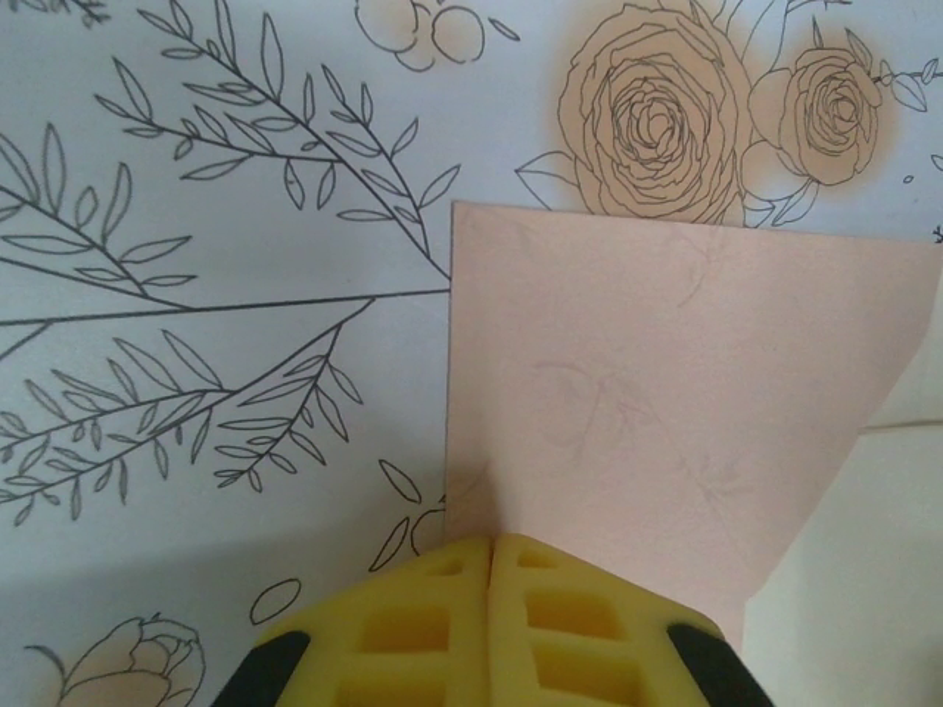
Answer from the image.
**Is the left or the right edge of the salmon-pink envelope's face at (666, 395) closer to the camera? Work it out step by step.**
Normal (right, down, forward): x=0.34, y=0.11, z=-0.93
Result: Left.

